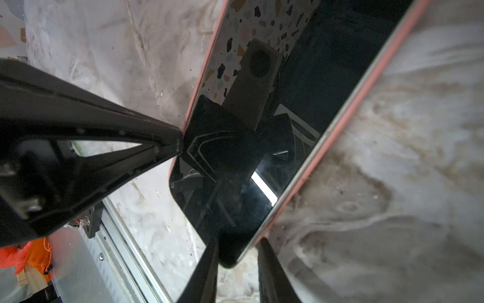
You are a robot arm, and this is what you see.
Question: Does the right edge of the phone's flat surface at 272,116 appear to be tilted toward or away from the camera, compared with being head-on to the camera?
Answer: toward the camera

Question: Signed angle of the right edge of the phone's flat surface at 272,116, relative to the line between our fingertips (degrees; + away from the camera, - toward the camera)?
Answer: -31

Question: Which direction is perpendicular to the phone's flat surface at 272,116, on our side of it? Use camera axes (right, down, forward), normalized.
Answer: x=-0.50, y=0.06, z=-0.87

